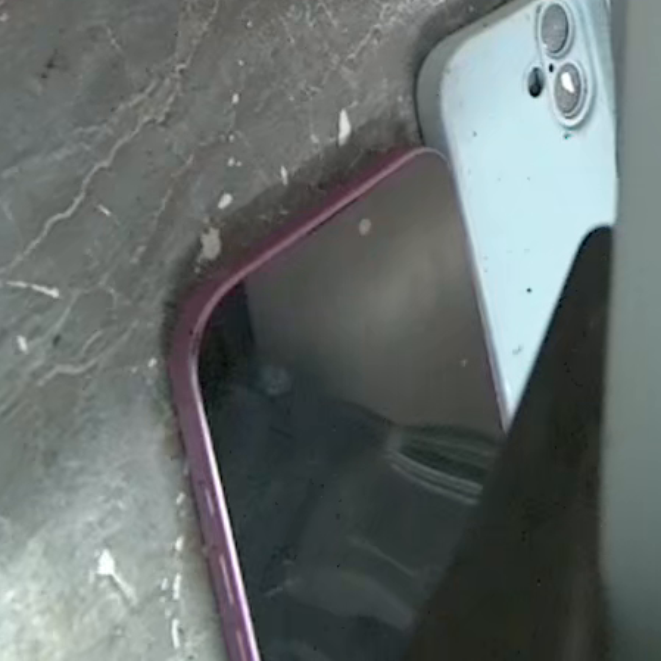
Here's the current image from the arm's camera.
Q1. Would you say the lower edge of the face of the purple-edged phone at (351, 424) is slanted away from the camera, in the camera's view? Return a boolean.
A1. True

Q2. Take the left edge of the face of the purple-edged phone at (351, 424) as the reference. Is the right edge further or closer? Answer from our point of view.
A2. Further.

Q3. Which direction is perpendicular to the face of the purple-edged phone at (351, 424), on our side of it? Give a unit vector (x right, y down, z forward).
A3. [0.68, 0.13, -0.72]

